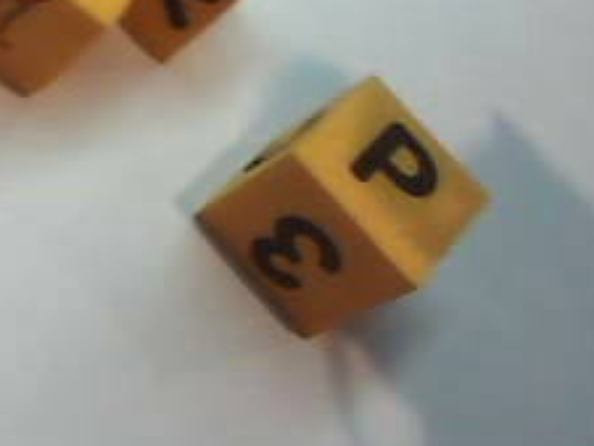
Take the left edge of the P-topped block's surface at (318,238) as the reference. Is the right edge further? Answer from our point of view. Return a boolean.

false

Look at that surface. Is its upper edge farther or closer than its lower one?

closer

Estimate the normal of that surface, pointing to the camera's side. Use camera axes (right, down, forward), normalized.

(-0.47, 0.53, -0.70)

